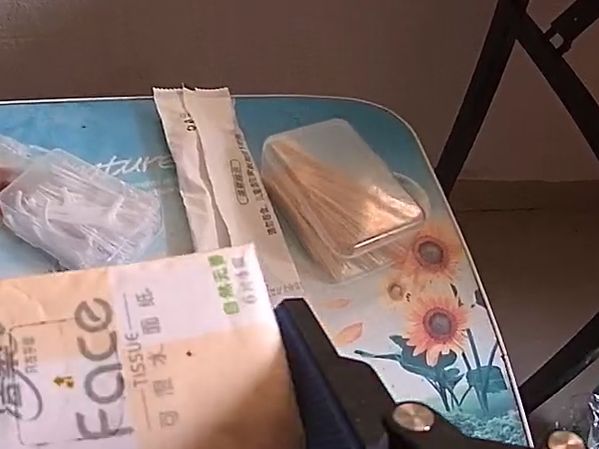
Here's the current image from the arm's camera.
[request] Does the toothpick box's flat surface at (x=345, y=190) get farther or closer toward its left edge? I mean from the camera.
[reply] Closer.
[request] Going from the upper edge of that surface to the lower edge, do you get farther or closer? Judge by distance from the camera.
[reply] Closer.
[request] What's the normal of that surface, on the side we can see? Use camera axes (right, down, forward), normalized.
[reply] (0.15, -0.63, -0.76)
